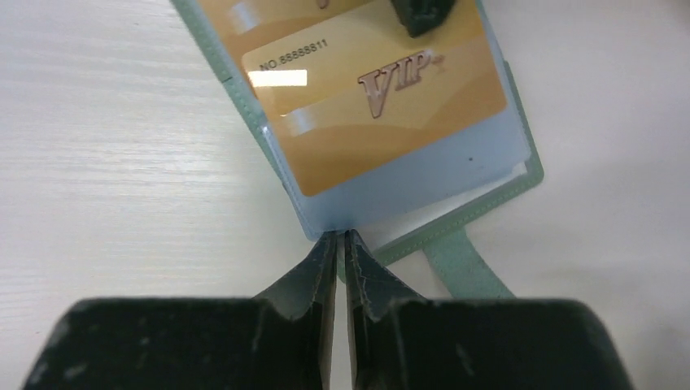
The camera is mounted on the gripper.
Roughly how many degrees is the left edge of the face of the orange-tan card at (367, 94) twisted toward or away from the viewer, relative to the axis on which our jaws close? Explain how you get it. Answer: Normal (right, down, forward): (0.13, 0.21, -0.97)
Line between the fingertips: (1.00, 0.00, 0.00)
Result: 7° toward
